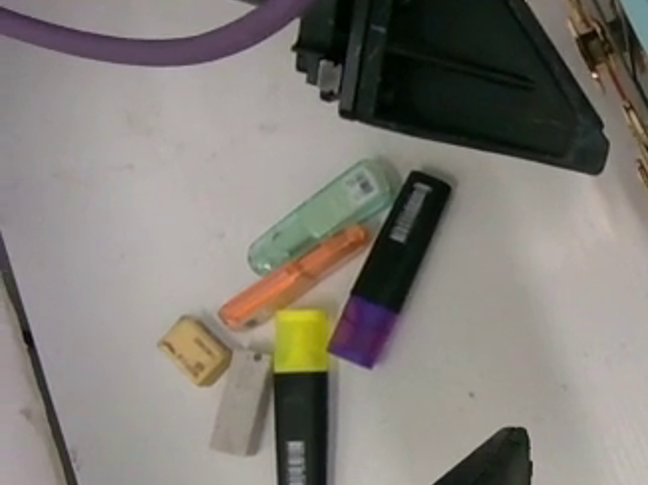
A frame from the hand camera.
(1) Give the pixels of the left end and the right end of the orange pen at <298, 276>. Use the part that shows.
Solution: <225, 325> and <368, 230>
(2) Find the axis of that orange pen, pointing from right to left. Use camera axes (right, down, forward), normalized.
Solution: x=-0.81, y=0.57, z=0.11
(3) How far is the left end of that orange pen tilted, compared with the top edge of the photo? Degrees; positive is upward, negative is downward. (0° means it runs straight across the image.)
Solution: -33
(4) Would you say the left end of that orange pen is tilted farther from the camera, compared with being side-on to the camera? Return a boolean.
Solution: True
